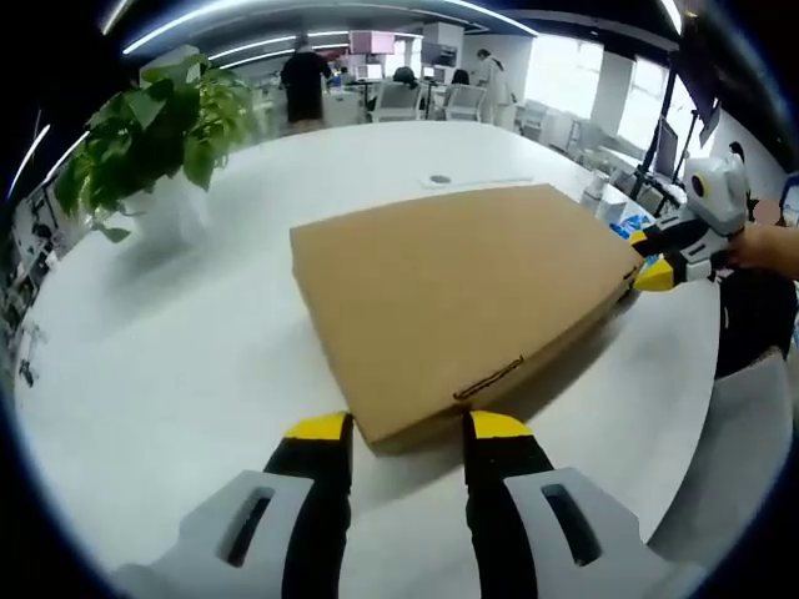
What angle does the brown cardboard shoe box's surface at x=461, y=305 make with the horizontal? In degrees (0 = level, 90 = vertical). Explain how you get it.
Normal (right, down, forward): (0.03, -0.63, -0.77)
Up: (0.03, -0.66, -0.75)
Result: 2°
